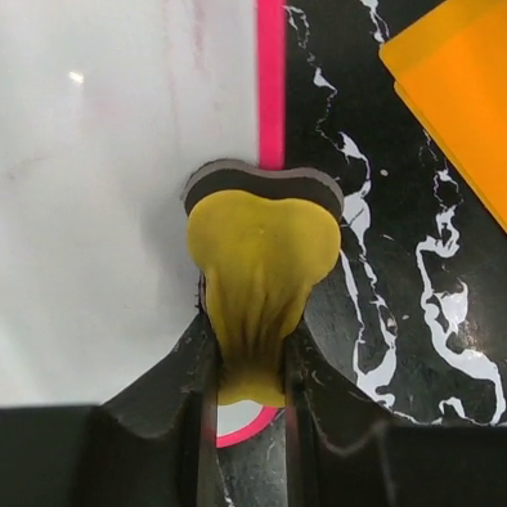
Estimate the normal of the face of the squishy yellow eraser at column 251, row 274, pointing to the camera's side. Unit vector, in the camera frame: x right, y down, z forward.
(-0.02, 0.34, -0.94)

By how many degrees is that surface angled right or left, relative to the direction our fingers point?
0°

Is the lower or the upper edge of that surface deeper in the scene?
lower

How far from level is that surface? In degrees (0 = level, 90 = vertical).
26°

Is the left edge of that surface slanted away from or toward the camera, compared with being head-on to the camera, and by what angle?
1° away

